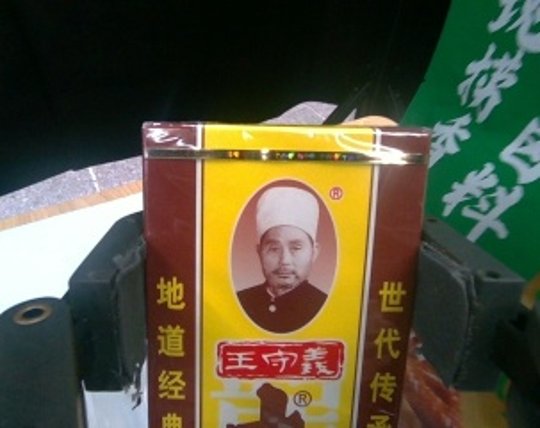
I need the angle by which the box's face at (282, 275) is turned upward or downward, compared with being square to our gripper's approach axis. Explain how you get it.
Normal (right, down, forward): (0.08, 0.12, -0.99)
Fingers: (-0.08, -0.31, 0.95)
Result: 11 degrees up
